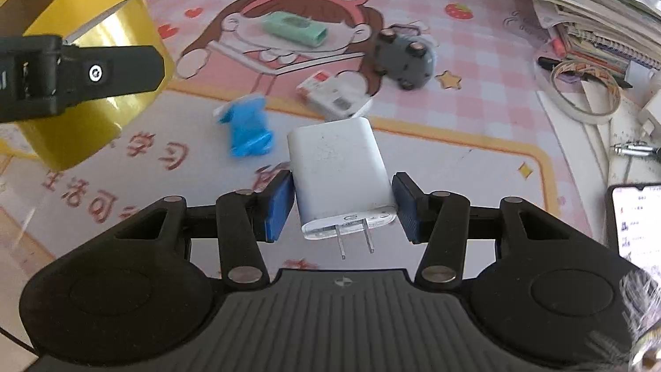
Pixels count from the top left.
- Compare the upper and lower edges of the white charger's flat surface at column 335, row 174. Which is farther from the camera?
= the upper edge
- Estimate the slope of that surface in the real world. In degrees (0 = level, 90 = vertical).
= 6 degrees
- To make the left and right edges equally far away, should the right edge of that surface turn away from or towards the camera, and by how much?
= turn it 3 degrees away from the camera
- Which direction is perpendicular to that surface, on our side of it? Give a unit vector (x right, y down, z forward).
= [-0.06, -0.40, -0.91]
